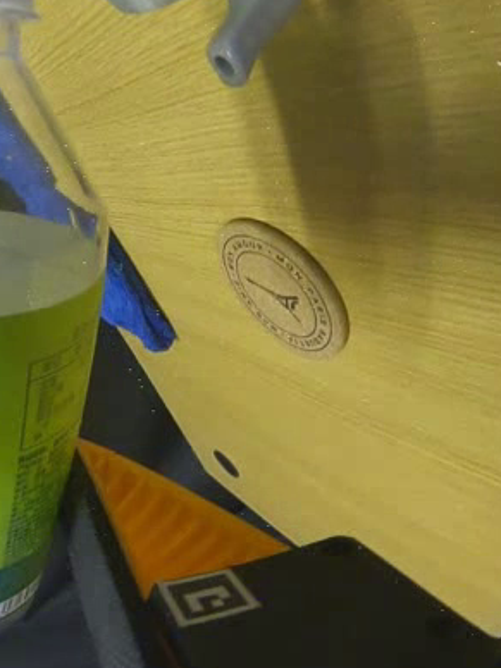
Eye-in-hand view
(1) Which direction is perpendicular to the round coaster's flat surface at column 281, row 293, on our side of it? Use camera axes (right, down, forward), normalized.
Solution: x=-0.68, y=0.63, z=-0.38
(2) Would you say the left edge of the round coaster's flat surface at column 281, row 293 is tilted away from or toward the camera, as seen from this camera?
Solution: Away
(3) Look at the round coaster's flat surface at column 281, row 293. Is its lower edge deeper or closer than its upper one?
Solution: Deeper
